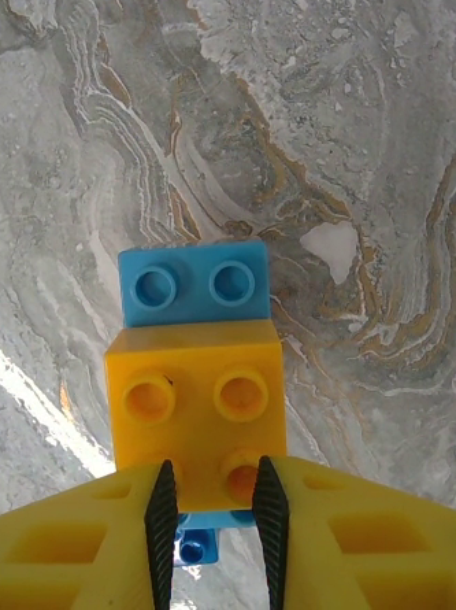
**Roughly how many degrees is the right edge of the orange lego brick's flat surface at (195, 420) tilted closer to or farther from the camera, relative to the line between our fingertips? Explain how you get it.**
Normal (right, down, forward): x=0.05, y=0.15, z=-0.99
Line between the fingertips: x=1.00, y=-0.02, z=0.03
Result: farther by 1 deg

